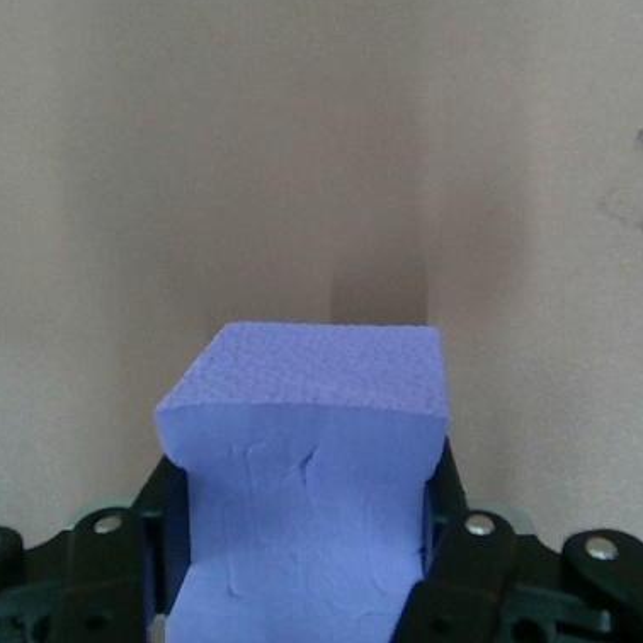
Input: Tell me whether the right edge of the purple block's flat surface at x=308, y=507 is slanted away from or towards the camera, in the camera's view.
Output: towards
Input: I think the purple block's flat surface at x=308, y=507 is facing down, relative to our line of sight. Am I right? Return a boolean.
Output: true
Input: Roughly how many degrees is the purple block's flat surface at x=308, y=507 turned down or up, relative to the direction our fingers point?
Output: 8 degrees down
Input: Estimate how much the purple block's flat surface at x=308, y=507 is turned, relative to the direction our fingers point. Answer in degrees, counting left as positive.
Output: 6
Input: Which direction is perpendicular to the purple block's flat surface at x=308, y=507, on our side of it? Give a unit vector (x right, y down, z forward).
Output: [-0.14, 0.35, -0.93]
